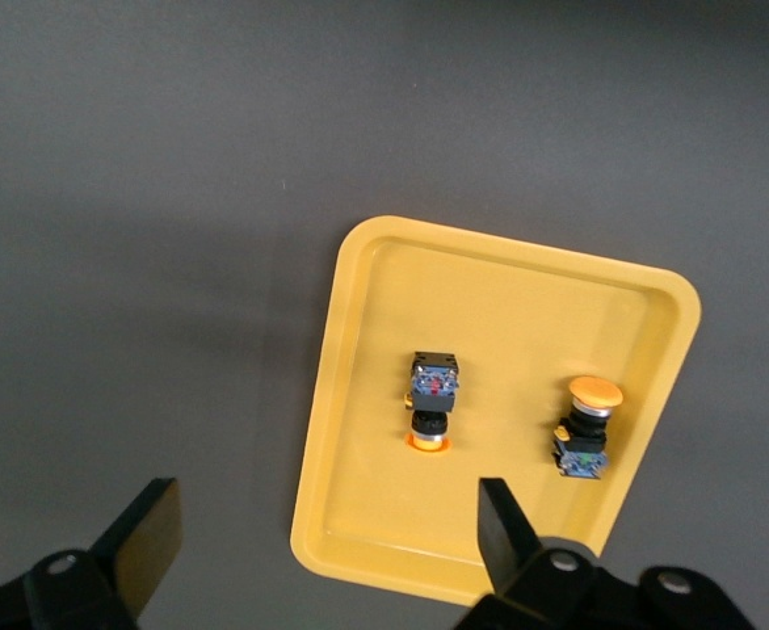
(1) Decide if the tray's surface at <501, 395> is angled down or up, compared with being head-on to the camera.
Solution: down
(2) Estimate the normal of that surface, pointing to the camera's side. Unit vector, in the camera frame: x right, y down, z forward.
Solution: x=-0.02, y=0.32, z=-0.95
